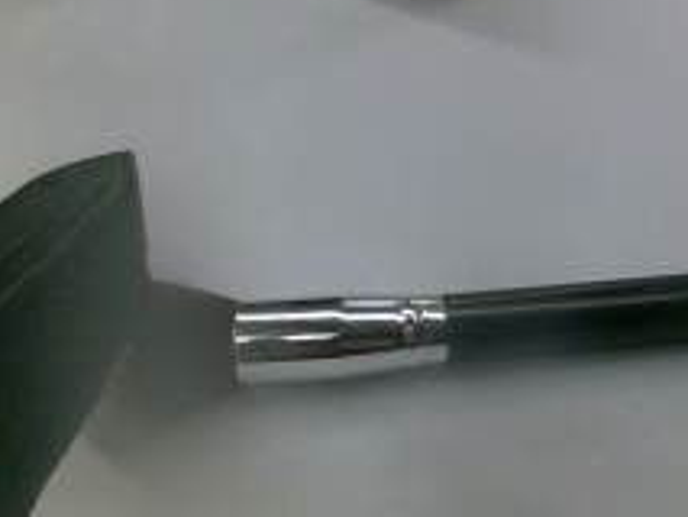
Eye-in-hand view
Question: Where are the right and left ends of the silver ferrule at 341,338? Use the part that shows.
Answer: 445,330 and 234,346

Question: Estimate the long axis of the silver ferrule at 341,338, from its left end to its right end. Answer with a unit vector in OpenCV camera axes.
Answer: x=1.00, y=-0.06, z=-0.02

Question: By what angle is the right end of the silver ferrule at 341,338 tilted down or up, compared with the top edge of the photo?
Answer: 4° up.

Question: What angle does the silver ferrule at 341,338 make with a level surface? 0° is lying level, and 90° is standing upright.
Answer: 2°.

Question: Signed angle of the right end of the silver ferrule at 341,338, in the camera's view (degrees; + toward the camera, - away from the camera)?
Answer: 2

